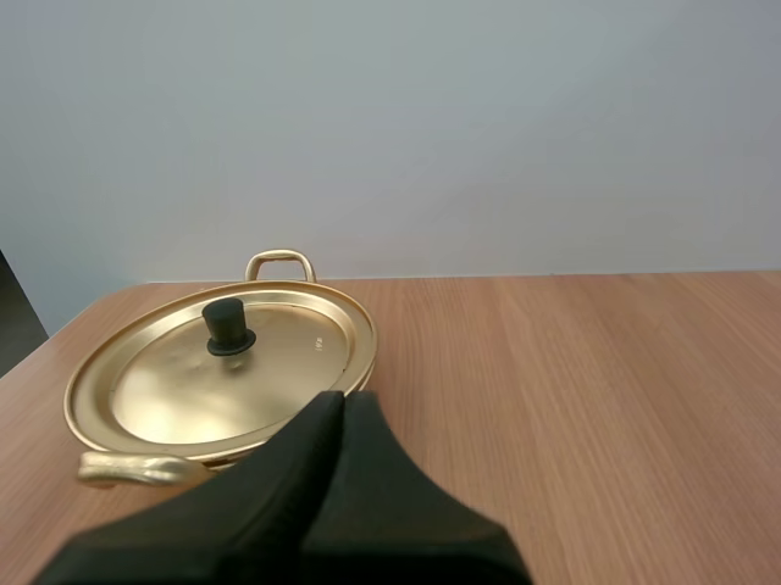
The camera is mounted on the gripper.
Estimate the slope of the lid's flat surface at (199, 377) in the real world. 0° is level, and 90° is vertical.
5 degrees

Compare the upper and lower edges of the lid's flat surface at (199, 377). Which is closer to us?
lower

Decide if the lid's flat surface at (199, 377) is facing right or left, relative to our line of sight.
left

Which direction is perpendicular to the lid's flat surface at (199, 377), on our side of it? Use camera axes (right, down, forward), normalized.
x=-0.15, y=-0.87, z=-0.47

